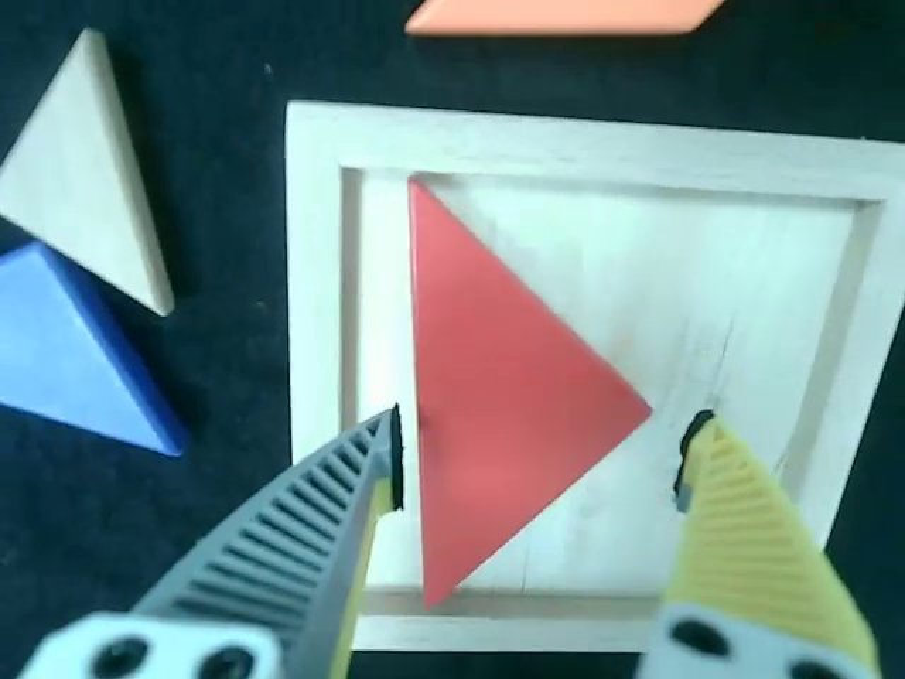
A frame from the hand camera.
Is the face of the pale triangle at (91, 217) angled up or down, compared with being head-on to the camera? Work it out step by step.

Normal (right, down, forward): [0.08, 0.34, -0.94]
Result: down

